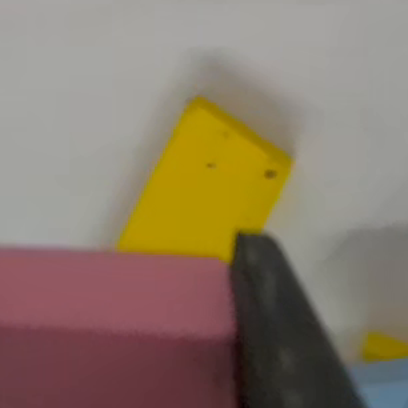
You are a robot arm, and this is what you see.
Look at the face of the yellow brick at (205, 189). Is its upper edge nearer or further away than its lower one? nearer
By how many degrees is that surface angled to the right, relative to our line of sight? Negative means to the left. -11
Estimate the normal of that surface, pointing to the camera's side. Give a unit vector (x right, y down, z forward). x=-0.20, y=0.19, z=-0.96
